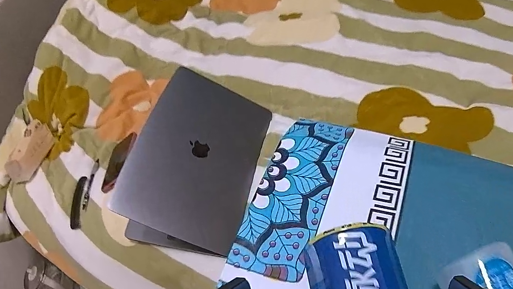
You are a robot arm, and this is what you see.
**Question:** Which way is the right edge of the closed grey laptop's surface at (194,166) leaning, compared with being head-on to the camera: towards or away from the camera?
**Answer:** Away

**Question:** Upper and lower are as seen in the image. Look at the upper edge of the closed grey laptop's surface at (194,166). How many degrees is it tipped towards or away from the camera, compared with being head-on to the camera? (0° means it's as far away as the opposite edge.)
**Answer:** 24 degrees away

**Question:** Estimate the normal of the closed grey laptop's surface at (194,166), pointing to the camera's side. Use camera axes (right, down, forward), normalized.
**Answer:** x=0.44, y=-0.44, z=-0.79

